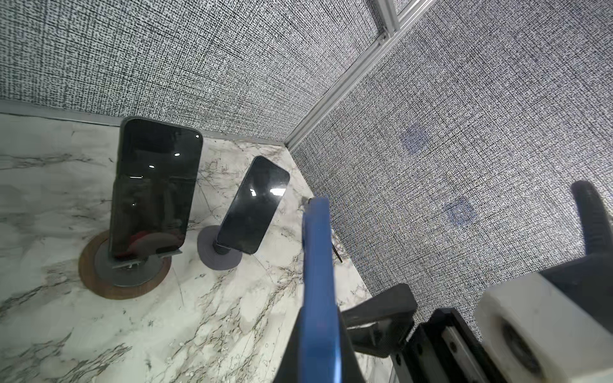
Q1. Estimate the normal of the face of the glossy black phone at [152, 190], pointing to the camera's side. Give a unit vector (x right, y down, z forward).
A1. x=0.71, y=0.42, z=-0.57

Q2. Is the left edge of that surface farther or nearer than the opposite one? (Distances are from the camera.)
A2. Nearer.

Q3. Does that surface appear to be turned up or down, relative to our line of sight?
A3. Down.

